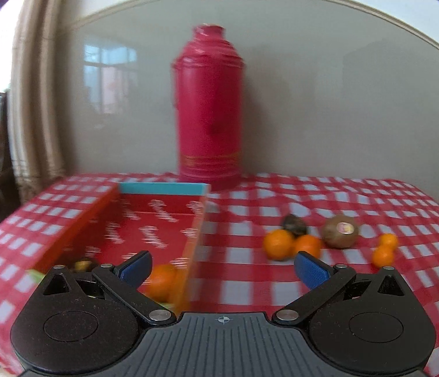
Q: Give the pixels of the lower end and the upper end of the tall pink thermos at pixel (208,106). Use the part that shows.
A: (210,190) and (207,24)
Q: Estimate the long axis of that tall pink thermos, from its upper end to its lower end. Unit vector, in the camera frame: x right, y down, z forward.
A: (0.02, 0.92, 0.39)
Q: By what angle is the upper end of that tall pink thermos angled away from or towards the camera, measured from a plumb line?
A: 1° away.
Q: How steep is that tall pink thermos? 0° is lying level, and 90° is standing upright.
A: 89°.
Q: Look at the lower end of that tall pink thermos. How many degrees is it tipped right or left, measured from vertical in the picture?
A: 1° right.
